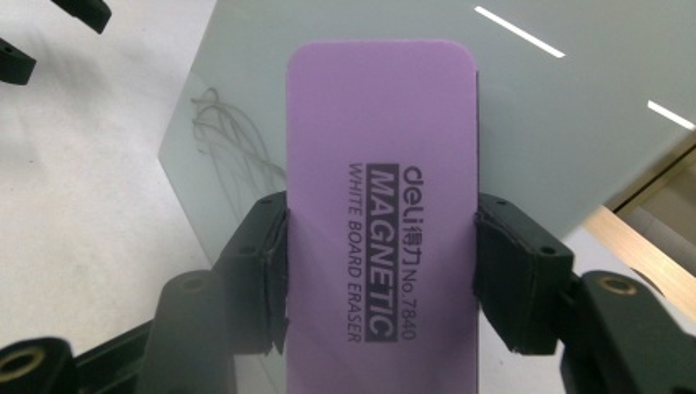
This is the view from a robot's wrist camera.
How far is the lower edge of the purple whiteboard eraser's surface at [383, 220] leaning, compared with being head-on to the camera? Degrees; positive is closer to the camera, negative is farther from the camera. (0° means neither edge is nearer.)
-5
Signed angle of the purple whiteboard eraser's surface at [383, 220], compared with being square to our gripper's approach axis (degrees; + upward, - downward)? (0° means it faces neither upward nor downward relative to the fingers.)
16
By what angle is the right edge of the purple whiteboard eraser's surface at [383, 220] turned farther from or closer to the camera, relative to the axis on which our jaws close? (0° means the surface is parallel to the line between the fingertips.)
Closer by 5°
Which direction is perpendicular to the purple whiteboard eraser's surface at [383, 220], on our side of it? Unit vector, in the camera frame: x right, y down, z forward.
(-0.08, 0.03, -1.00)
